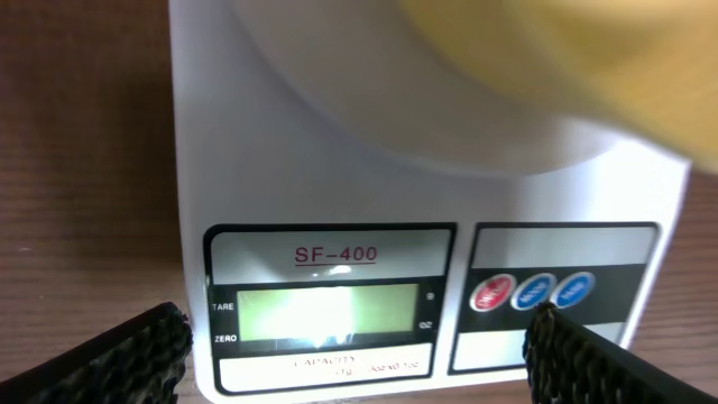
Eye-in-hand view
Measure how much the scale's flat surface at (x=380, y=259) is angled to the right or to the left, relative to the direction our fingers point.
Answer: right by 11°
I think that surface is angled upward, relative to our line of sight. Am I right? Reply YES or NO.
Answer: NO
